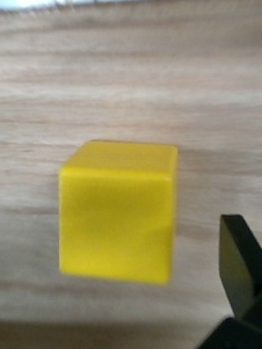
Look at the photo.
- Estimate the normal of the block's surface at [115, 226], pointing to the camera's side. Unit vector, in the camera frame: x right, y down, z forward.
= (-0.13, 0.31, -0.94)
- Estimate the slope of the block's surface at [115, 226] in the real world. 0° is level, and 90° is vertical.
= 3 degrees
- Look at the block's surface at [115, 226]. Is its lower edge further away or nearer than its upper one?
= Further away
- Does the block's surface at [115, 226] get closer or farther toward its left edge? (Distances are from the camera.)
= Farther
